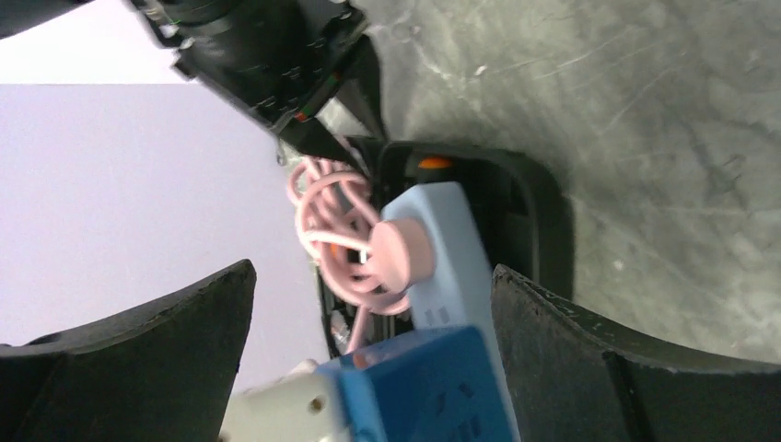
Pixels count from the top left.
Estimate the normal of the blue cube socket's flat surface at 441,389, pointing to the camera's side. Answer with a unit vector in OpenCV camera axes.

x=0.44, y=-0.34, z=-0.83

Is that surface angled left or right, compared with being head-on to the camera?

Right.

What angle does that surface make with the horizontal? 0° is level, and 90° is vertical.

88 degrees.

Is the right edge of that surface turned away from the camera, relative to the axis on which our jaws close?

Yes.

